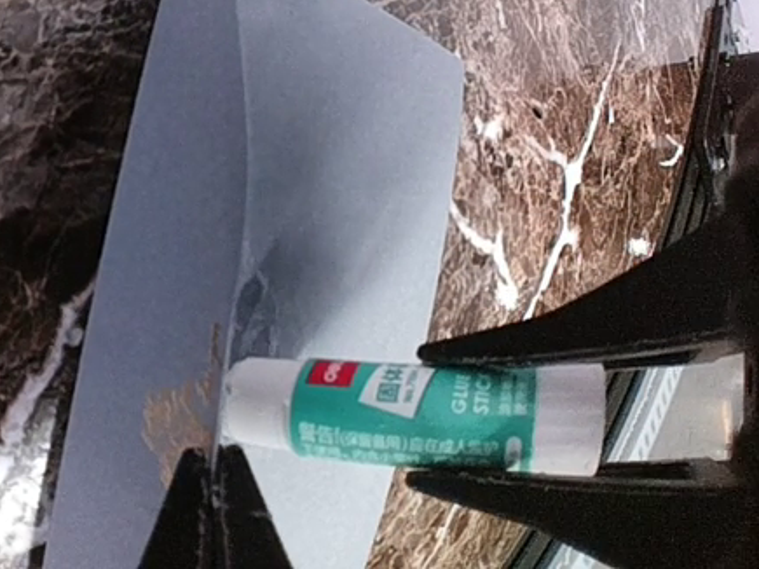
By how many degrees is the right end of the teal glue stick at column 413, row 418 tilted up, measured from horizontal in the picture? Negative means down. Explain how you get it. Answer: Ends: right column 604, row 425; left column 223, row 394
Result: -5
